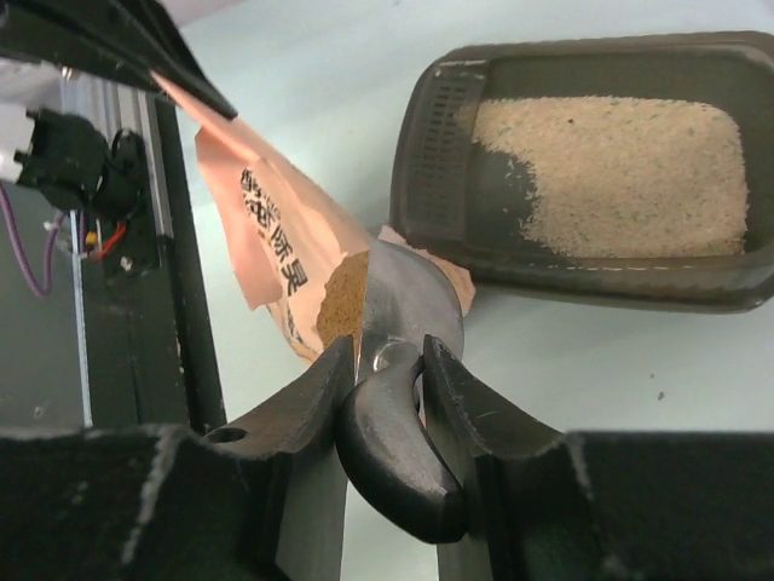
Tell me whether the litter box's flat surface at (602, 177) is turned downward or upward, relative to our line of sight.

upward

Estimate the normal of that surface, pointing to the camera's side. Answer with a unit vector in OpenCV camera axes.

[-0.21, -0.25, -0.95]

